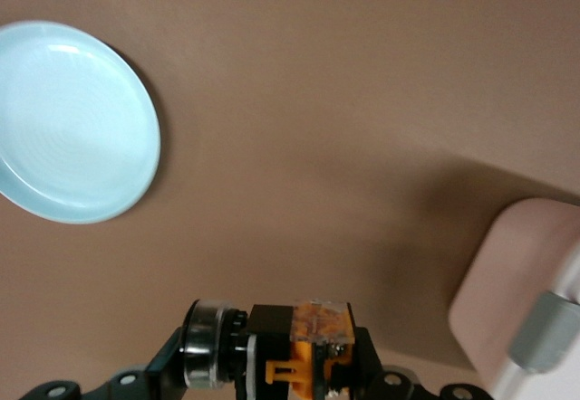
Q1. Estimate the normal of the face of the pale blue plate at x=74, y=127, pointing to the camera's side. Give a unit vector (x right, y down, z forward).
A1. x=0.03, y=0.26, z=-0.96

